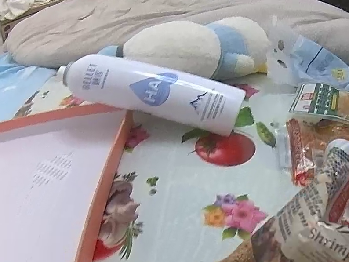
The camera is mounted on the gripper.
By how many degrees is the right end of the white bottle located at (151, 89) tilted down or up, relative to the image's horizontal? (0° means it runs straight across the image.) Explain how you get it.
Ends: right (237, 115); left (63, 71)
Result: Down by 14°.

